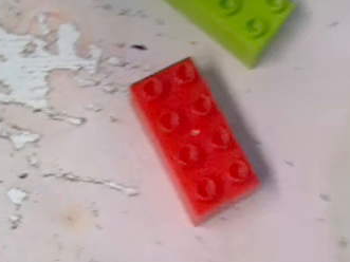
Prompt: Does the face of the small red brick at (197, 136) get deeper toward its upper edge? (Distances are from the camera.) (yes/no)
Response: Yes.

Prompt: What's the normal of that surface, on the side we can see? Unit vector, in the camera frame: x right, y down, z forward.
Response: (0.04, -0.27, -0.96)

